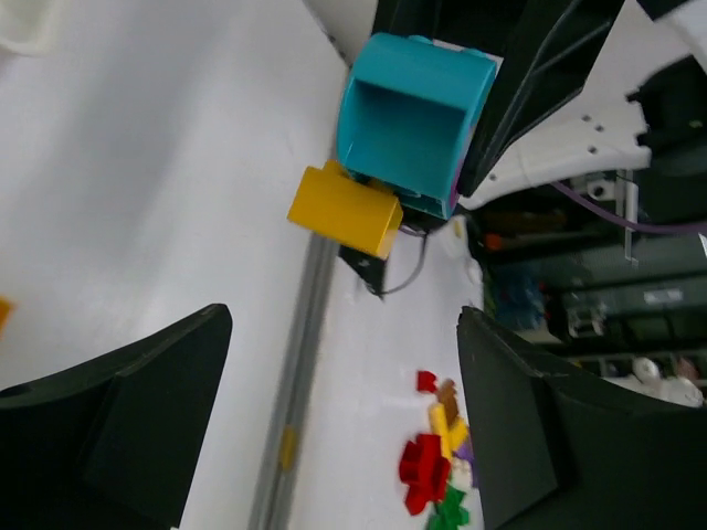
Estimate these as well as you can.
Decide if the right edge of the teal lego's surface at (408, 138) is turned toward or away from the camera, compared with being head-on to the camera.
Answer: Toward the camera
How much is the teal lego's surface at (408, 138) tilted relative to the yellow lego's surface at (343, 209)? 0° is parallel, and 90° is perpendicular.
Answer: 21°
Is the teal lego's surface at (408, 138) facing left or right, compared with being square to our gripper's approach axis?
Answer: Left
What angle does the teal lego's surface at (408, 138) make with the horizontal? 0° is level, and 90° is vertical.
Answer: 88°
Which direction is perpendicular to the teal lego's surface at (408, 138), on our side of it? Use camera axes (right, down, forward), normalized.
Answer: [-0.44, 0.26, -0.86]
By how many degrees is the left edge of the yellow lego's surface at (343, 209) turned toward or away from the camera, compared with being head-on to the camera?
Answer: 12° away from the camera
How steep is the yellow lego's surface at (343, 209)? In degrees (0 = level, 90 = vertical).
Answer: 70°
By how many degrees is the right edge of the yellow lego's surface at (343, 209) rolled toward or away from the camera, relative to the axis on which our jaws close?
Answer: 10° toward the camera
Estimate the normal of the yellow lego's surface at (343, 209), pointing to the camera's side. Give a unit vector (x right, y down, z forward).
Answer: [-0.19, 0.01, -0.98]
